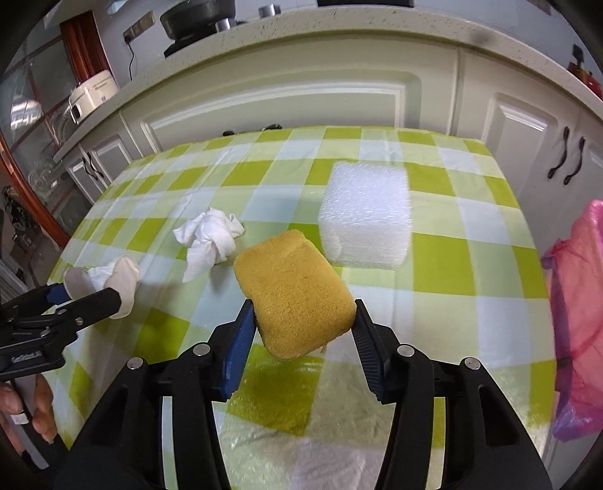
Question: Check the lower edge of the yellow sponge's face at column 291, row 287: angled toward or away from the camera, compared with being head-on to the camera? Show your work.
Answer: Normal (right, down, forward): [-0.12, -0.59, -0.80]
Result: Toward the camera.

